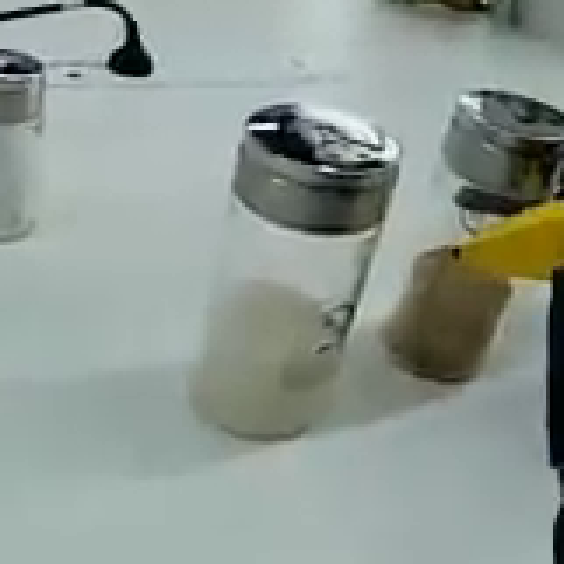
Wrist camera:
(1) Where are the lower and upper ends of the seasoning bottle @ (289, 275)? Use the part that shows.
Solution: (244, 437) and (328, 110)
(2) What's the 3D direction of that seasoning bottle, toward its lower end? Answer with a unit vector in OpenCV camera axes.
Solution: (-0.19, 0.82, 0.54)
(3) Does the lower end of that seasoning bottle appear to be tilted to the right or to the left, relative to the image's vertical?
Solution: Left
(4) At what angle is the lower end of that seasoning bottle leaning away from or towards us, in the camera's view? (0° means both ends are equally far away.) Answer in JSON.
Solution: {"direction": "away", "degrees": 34}
